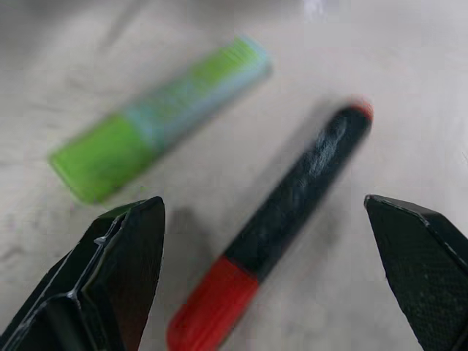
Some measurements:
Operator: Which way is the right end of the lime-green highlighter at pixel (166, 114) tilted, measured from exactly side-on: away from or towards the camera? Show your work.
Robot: Ends: right (261, 43); left (70, 189)
Axis, left to right (right, down, forward): [0.65, -0.65, 0.39]
Result: Away from the camera
